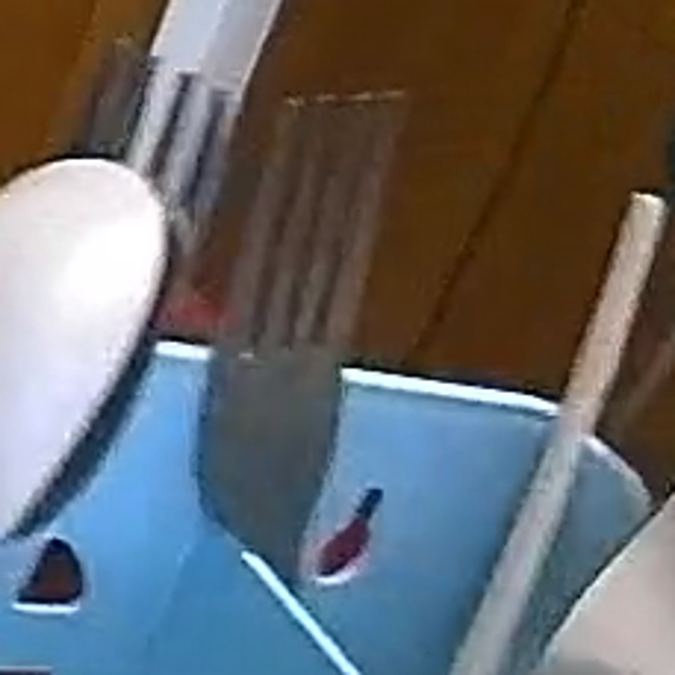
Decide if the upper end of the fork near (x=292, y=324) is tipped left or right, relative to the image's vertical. Right.
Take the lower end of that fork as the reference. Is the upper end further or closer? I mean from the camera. Closer.
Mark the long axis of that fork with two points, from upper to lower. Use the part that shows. (x=332, y=80) and (x=239, y=566)
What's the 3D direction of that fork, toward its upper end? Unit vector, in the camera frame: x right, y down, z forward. x=0.21, y=-0.90, z=-0.39
